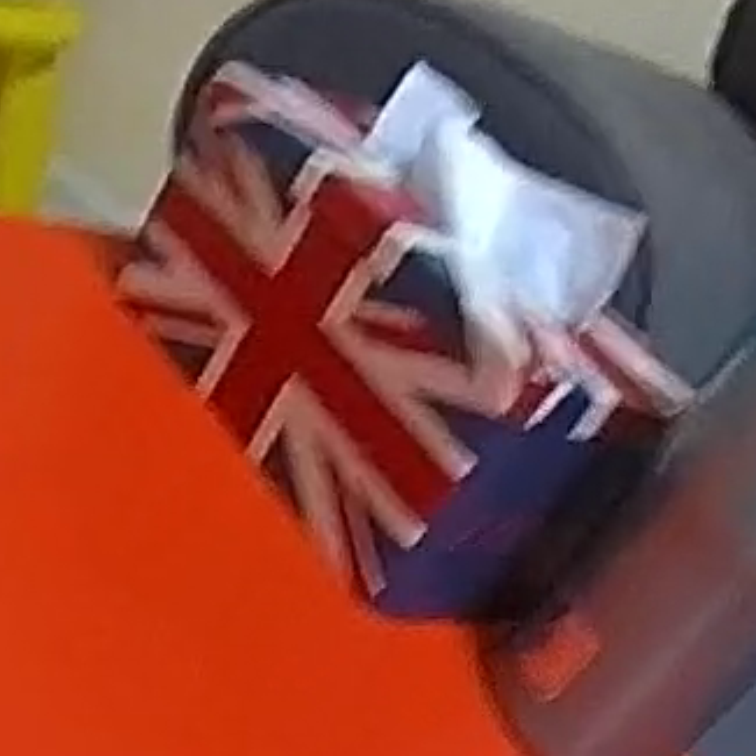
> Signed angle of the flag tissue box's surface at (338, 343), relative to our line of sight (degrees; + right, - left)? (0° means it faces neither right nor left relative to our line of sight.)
-42
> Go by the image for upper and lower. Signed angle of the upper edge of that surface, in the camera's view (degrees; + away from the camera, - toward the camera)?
7
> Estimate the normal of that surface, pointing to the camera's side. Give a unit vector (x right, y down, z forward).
[-0.65, -0.08, -0.76]
